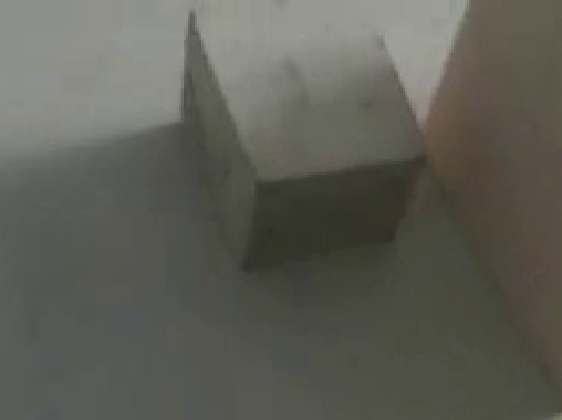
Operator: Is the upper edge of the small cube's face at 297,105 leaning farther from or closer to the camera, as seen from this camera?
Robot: Farther.
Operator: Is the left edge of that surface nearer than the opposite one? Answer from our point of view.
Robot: Yes.
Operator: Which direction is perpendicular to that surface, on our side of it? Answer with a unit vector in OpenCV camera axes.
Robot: (0.12, -0.48, -0.87)
